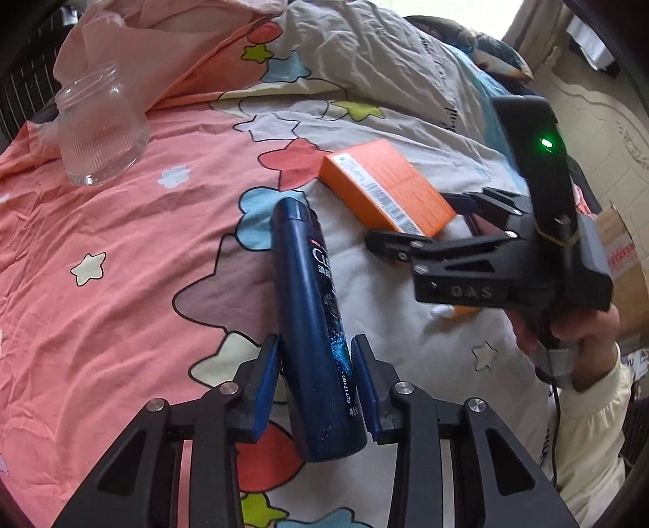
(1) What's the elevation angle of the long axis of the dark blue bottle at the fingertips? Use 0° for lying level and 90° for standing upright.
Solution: 7 degrees
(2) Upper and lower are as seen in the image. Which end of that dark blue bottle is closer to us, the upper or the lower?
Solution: lower
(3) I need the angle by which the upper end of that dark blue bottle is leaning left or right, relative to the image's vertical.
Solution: 9 degrees left
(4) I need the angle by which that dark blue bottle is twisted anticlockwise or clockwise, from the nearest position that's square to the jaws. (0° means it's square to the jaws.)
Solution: 12 degrees anticlockwise
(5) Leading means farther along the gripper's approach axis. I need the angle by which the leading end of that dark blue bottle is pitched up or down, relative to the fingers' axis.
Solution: 45 degrees up
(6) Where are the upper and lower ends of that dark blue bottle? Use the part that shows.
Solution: [292, 197] and [332, 459]
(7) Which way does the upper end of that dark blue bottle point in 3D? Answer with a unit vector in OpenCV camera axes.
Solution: x=-0.17, y=-0.83, z=0.53
